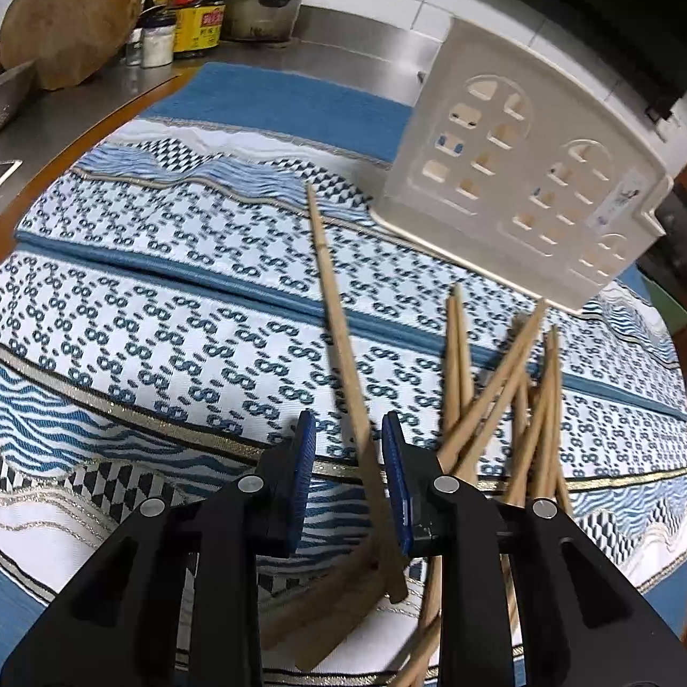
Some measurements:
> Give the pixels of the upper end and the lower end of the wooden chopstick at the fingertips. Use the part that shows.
(307,183) and (401,601)
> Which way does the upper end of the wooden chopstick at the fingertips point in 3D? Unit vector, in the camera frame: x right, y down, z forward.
x=-0.19, y=-0.87, z=0.45
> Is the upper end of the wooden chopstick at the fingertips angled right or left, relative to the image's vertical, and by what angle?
Left by 13 degrees.
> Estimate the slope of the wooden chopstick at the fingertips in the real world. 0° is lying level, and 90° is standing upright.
2 degrees.
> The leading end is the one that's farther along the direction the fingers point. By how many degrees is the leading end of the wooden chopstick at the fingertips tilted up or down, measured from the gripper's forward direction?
Up by 46 degrees.
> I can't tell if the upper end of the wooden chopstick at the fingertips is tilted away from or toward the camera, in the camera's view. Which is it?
Away.
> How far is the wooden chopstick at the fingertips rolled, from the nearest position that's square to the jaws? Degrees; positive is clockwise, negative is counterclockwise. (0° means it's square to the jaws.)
-16
